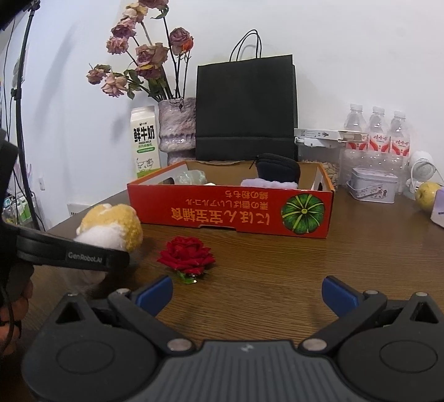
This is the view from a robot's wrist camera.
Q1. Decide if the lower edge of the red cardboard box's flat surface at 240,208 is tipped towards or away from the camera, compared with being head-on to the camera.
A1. away from the camera

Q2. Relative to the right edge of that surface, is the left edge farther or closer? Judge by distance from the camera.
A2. farther

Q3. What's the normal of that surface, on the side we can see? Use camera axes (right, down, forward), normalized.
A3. x=-0.31, y=0.37, z=-0.88

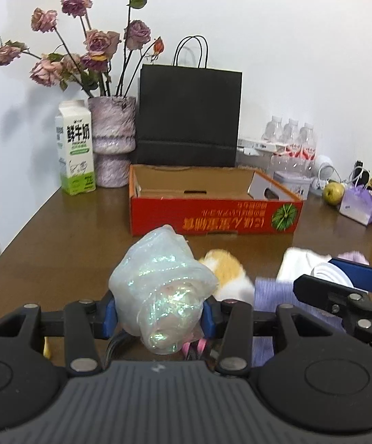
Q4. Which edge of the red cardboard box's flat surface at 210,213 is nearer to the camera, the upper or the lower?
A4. the upper edge

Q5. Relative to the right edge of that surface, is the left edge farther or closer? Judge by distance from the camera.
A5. closer

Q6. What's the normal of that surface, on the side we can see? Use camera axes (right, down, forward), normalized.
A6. x=0.19, y=0.48, z=-0.86

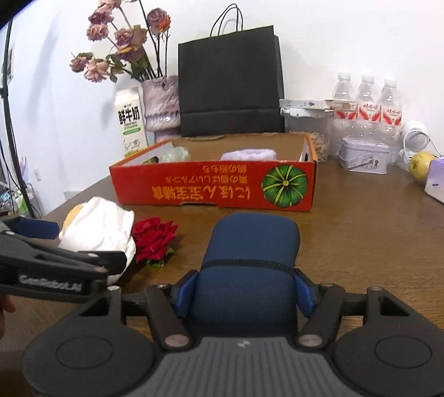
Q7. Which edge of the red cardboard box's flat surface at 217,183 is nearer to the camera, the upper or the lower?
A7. the upper edge

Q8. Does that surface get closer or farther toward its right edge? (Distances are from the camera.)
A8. closer

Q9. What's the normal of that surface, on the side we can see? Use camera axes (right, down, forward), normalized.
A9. x=-0.28, y=0.47, z=-0.84

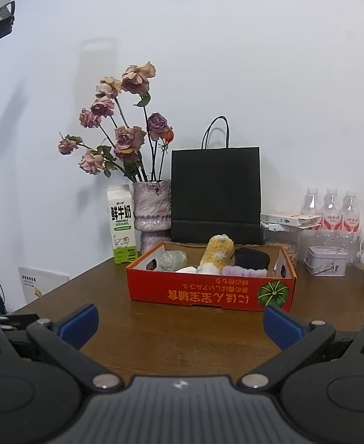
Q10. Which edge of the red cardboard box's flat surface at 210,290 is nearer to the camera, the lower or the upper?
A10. the upper edge

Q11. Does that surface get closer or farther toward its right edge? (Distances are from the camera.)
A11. closer

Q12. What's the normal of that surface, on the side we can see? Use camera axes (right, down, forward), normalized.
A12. x=-0.25, y=0.22, z=-0.94

